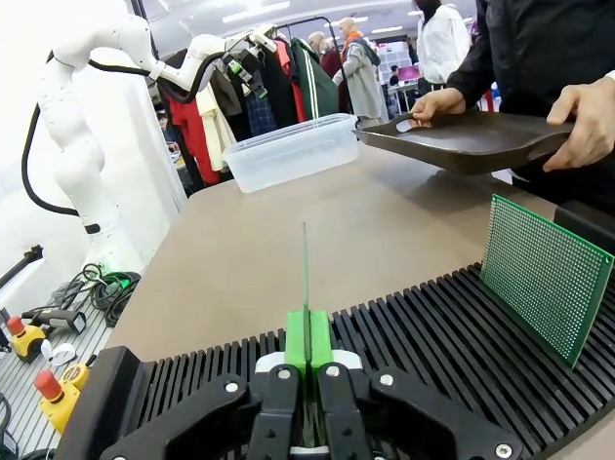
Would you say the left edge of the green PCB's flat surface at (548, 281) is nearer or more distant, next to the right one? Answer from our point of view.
More distant.
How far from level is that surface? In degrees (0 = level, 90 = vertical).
76°.
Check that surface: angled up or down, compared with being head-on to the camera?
Down.
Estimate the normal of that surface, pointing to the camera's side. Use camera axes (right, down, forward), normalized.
x=-0.99, y=0.08, z=-0.12
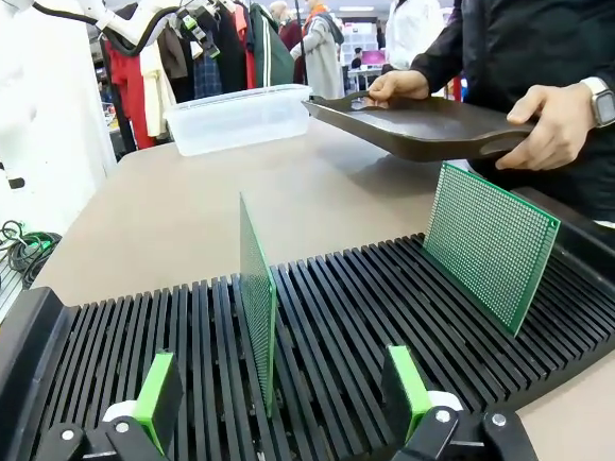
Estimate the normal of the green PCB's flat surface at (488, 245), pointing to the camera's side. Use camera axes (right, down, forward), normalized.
x=-0.96, y=0.00, z=-0.28
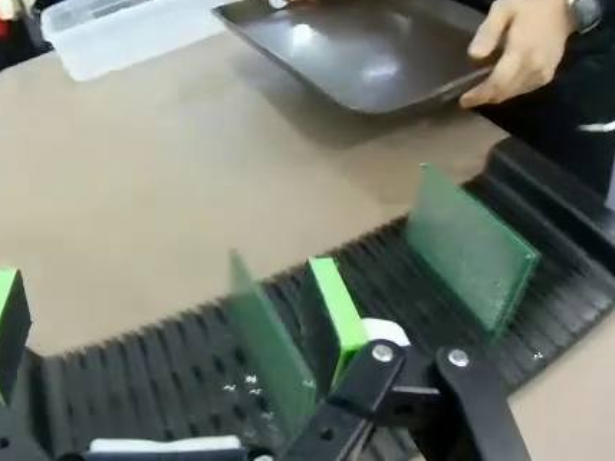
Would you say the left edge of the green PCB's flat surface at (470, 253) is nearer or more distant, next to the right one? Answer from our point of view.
More distant.
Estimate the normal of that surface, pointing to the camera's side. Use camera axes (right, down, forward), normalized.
x=-0.88, y=0.23, z=-0.41
